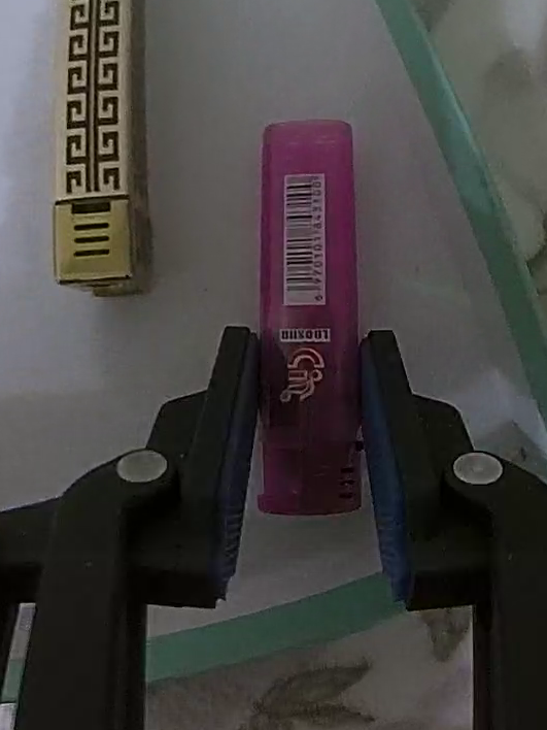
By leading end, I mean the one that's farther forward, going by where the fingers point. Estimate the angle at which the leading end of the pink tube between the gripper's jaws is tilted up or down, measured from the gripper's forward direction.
61° up
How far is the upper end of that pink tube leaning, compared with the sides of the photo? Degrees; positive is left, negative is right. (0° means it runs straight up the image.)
1
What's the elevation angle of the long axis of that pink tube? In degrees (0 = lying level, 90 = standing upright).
0°
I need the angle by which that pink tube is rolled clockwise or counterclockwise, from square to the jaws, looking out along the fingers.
1° counterclockwise
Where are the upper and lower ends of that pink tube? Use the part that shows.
column 304, row 121 and column 310, row 514
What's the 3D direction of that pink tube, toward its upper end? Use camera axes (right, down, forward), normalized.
[-0.01, -1.00, -0.05]
